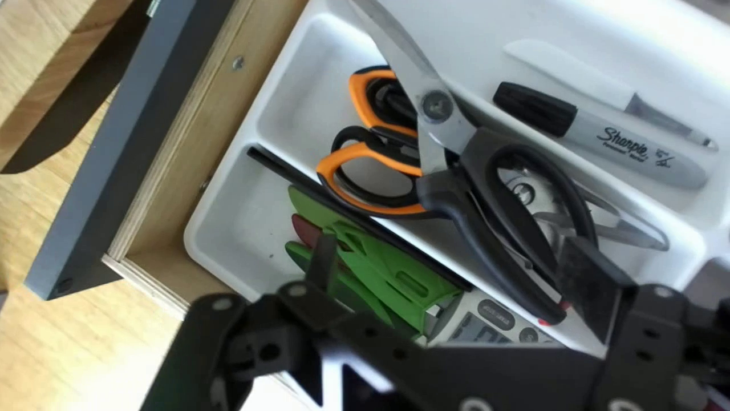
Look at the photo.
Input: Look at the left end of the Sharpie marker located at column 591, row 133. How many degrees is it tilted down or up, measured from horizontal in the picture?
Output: up by 25°
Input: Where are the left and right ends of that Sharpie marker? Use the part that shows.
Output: column 497, row 89 and column 703, row 185
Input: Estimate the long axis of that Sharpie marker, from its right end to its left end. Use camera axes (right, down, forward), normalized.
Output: (-0.86, -0.47, 0.18)
